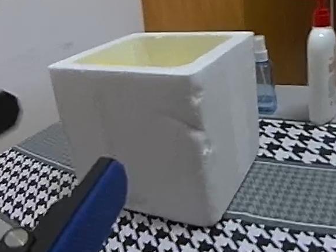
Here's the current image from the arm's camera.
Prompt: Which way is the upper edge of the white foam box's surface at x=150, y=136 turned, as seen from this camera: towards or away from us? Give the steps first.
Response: Normal (right, down, forward): (-0.47, 0.43, -0.77)
Result: towards

